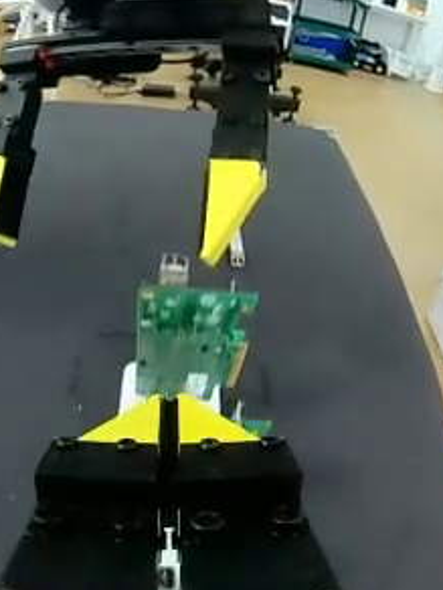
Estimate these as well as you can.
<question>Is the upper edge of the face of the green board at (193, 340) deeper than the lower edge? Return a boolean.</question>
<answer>false</answer>
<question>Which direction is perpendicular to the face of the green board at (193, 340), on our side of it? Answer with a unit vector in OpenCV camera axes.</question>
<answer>(0.03, 0.72, -0.69)</answer>
